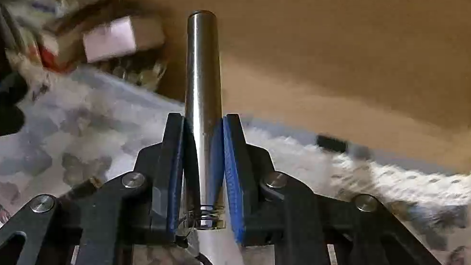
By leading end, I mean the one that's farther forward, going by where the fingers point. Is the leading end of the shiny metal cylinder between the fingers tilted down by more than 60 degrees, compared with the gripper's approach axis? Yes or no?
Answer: No.
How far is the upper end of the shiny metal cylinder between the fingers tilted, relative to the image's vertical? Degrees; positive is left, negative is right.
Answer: 0
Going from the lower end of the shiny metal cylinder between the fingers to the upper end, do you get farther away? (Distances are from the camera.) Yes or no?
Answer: Yes.
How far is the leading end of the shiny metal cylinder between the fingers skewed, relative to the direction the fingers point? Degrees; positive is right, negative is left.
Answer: 1
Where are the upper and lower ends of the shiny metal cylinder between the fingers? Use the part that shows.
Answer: (203, 11) and (202, 229)
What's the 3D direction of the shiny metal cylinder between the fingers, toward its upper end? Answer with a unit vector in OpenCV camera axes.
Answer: x=-0.05, y=-0.91, z=0.40
